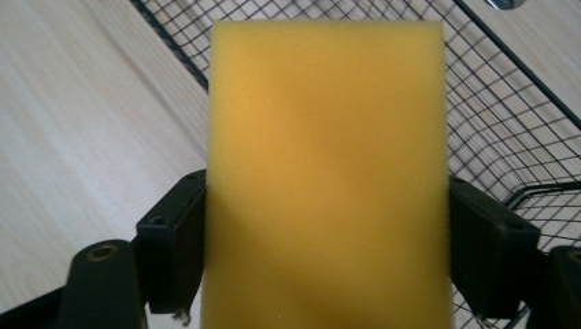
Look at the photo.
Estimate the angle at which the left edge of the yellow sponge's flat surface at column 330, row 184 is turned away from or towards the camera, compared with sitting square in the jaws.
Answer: 0 degrees.
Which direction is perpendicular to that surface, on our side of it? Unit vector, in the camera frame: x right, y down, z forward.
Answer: (0.00, -0.05, -1.00)
